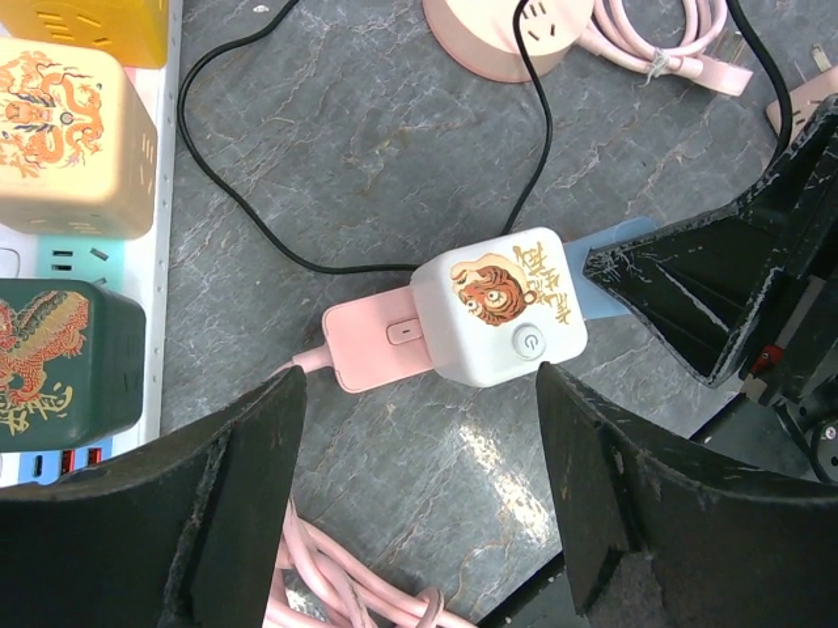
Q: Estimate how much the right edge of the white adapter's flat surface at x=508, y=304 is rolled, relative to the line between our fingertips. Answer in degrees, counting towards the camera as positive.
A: -13
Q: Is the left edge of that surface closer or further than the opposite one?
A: Closer
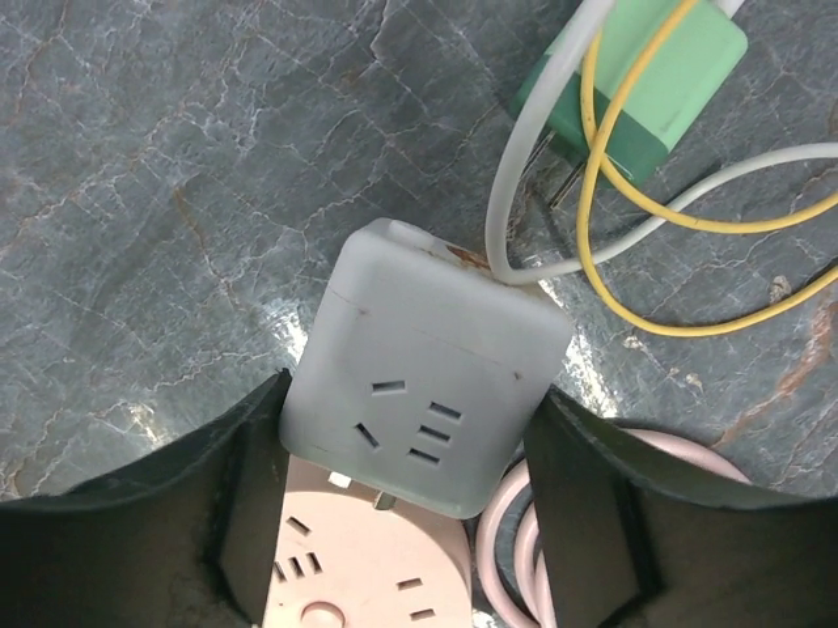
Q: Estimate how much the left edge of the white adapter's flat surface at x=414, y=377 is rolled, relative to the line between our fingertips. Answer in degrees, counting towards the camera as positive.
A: -1
